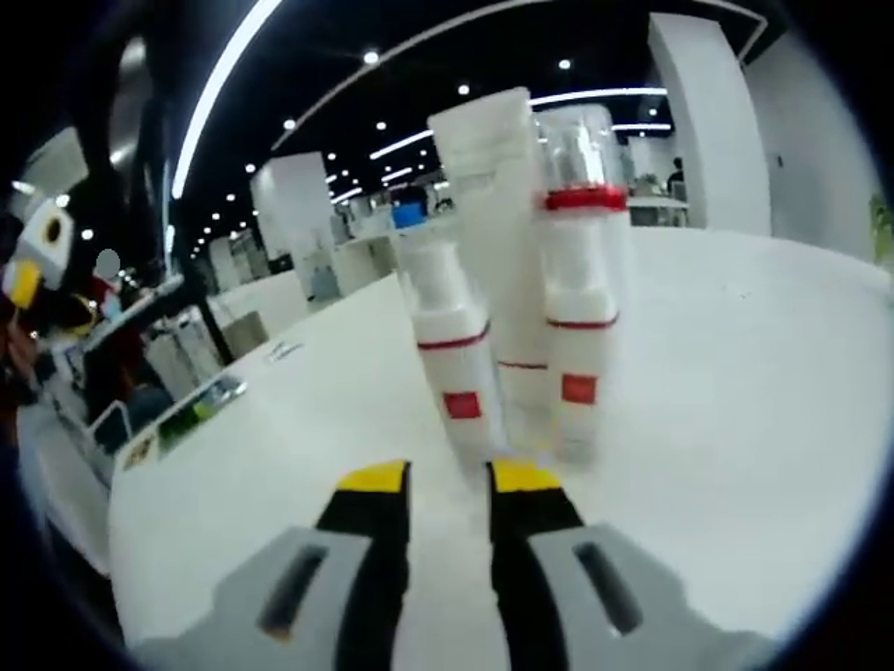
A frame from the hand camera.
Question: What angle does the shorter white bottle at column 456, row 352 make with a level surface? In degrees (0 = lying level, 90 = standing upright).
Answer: 88°

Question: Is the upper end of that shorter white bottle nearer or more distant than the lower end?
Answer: nearer

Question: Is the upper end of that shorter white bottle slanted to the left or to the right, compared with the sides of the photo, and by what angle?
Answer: 14° to the left

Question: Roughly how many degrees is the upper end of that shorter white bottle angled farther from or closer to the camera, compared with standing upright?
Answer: 2° farther from the camera

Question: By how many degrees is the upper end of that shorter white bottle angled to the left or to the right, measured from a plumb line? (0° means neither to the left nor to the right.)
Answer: 0°

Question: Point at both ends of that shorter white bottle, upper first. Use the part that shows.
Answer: column 429, row 243 and column 483, row 461

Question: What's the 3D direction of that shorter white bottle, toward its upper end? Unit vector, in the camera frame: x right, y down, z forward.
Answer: (-0.23, -0.90, -0.37)

